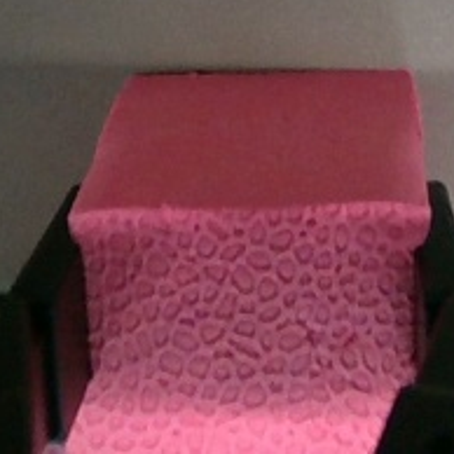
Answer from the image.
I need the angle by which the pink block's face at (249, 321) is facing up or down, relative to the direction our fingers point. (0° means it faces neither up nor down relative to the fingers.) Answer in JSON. {"direction": "up", "degrees": 6}
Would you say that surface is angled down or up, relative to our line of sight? Down
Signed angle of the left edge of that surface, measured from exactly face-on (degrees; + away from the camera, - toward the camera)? 2
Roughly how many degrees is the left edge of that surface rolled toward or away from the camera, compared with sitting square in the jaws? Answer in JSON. {"direction": "toward", "degrees": 1}
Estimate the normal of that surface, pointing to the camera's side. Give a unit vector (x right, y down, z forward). (-0.06, 0.36, -0.93)
